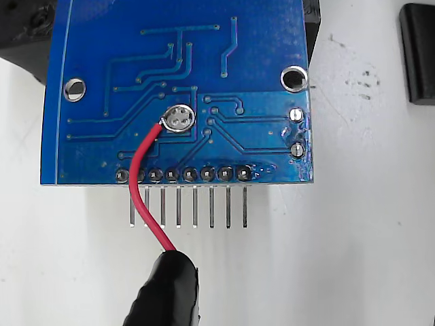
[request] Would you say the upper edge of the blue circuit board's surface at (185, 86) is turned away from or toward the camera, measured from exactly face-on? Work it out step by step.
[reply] Normal (right, down, forward): (-0.08, -0.10, -0.99)
Result: away from the camera
